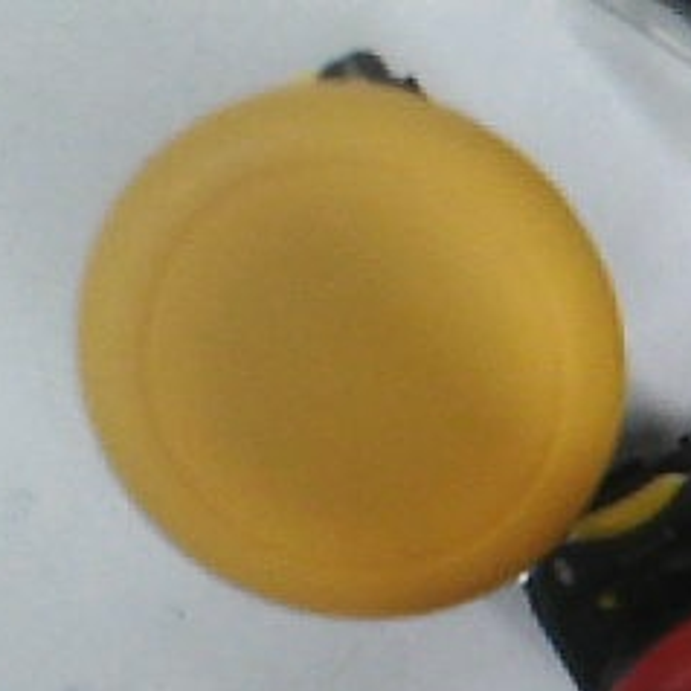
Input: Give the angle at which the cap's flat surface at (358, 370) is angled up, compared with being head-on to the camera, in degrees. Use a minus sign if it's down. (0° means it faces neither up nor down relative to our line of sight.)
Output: -5
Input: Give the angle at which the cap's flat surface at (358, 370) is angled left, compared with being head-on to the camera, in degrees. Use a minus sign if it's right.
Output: 3
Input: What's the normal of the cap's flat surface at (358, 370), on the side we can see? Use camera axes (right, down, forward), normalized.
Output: x=-0.06, y=0.08, z=-1.00
